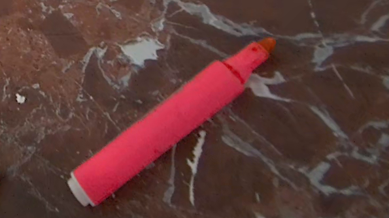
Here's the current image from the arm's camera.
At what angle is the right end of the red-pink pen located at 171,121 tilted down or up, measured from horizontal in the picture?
38 degrees up
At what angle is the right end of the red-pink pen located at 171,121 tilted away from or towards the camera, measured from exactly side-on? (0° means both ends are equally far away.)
4 degrees away
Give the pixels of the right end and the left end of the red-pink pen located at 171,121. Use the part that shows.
274,39 and 76,197
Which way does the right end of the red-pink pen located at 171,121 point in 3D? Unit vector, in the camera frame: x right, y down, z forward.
x=0.75, y=-0.66, z=0.10
